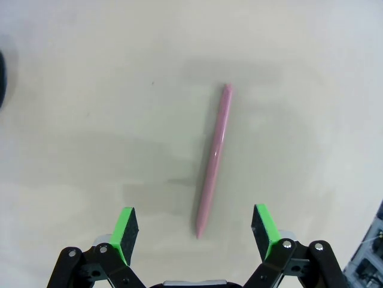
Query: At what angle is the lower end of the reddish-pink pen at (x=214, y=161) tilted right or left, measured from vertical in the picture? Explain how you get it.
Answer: Ends: lower (x=198, y=238); upper (x=228, y=83)
Result: 11° left
